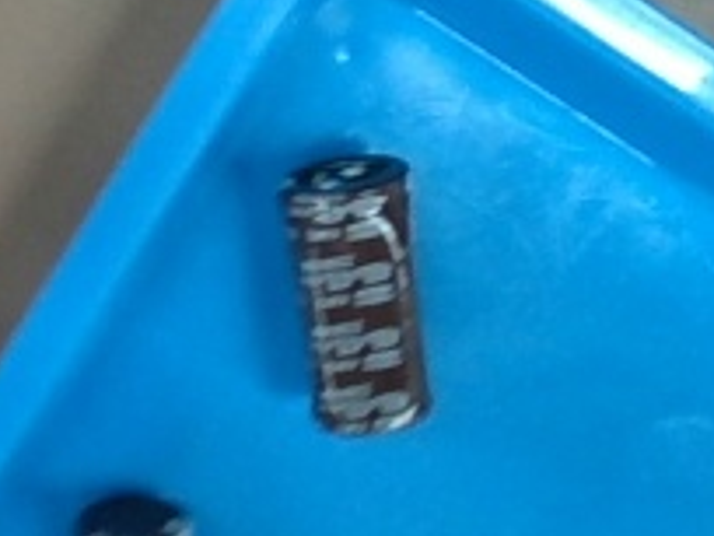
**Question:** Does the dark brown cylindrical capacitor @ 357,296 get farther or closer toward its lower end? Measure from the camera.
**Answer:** farther

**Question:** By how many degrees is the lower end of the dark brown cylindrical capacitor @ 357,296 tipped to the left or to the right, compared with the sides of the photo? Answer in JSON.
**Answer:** {"direction": "right", "degrees": 7}

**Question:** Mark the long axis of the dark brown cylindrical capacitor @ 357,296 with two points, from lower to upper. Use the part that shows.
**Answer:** 374,431 and 340,158

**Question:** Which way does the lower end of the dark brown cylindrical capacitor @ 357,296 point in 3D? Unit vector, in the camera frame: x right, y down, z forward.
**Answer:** [0.13, 0.93, 0.36]

